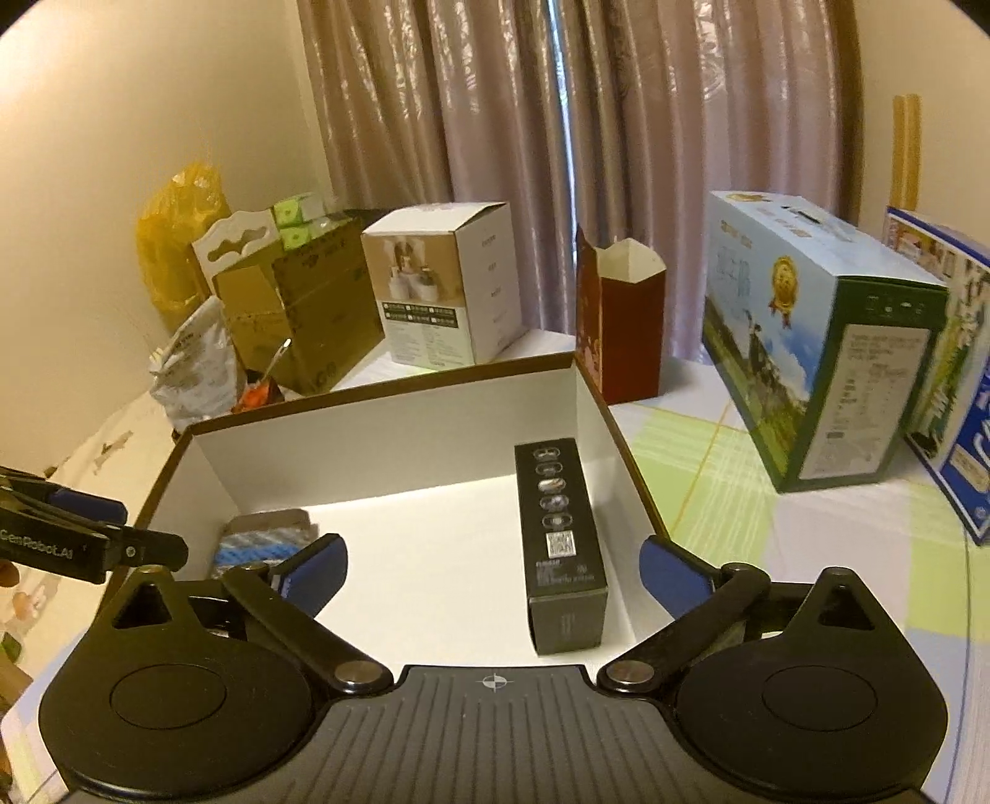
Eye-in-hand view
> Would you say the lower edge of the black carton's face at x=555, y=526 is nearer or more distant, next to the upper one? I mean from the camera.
Nearer
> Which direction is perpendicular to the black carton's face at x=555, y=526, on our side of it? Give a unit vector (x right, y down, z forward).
x=-0.15, y=-0.80, z=-0.58
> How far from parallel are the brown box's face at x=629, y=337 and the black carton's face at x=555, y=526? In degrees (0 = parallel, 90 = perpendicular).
90°
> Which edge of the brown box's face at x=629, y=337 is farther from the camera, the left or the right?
Right
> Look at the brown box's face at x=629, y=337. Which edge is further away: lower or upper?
Lower
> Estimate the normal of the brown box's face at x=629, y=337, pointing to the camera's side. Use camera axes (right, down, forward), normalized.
x=0.13, y=0.57, z=-0.81
